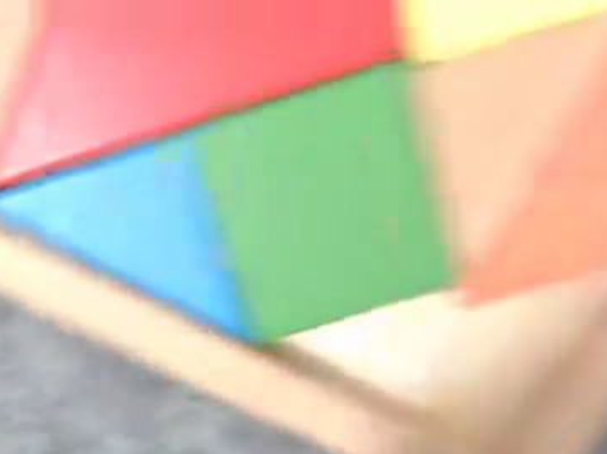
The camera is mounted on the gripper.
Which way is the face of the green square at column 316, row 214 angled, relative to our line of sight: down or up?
down
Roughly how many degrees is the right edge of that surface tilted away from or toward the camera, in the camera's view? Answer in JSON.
{"direction": "toward", "degrees": 2}
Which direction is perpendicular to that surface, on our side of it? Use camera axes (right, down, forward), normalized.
x=-0.05, y=0.20, z=-0.98
